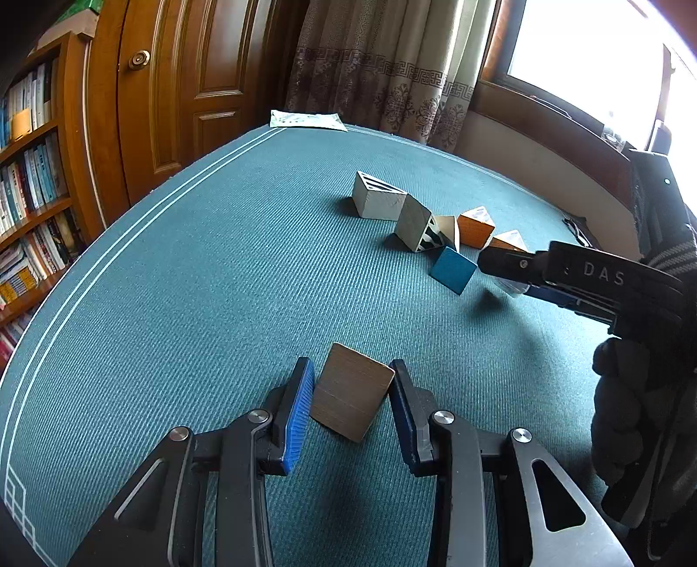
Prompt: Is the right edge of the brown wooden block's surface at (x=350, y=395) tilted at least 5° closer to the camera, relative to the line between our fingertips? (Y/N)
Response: Y

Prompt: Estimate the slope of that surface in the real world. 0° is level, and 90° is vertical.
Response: 48°.

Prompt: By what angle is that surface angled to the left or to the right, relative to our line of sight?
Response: 18° left.

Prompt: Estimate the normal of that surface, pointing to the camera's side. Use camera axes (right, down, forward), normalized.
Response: (-0.29, -0.07, -0.95)

